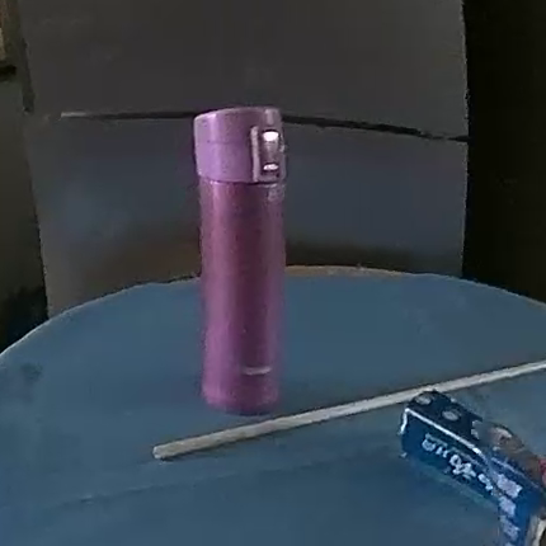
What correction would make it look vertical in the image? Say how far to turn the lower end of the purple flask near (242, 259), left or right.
0 degrees.
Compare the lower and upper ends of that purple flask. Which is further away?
Lower.
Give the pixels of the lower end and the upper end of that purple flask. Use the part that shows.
(236, 414) and (238, 105)
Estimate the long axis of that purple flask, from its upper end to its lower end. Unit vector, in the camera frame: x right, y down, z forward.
(-0.07, 0.95, 0.31)
